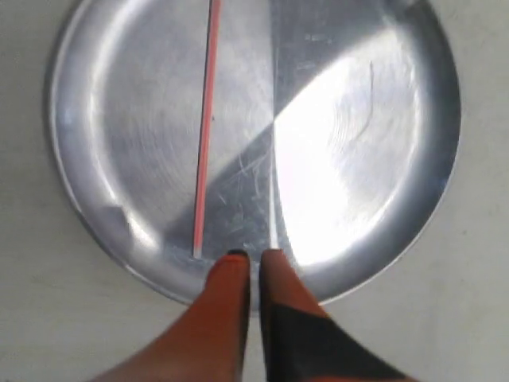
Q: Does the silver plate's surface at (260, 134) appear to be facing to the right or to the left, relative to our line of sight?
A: right
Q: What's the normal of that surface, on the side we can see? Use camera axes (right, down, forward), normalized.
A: [0.21, 0.16, -0.96]
